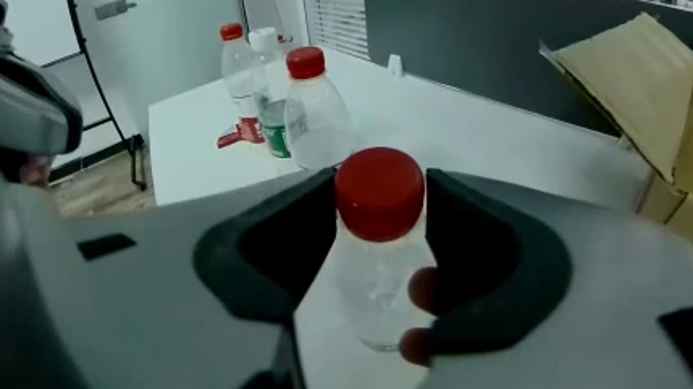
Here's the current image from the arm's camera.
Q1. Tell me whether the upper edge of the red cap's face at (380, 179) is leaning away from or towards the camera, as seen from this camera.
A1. Away from the camera.

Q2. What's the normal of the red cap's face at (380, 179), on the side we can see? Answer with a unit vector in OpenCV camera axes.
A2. x=-0.13, y=-0.53, z=-0.84

